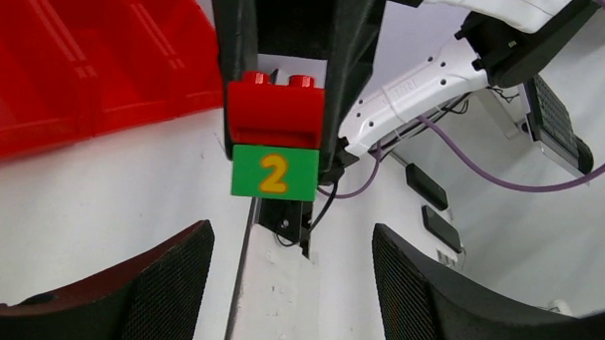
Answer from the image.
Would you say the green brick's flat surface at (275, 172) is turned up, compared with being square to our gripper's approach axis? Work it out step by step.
Normal (right, down, forward): (0.02, 0.14, -0.99)
Fingers: (0.02, -0.75, 0.66)
Result: Yes.
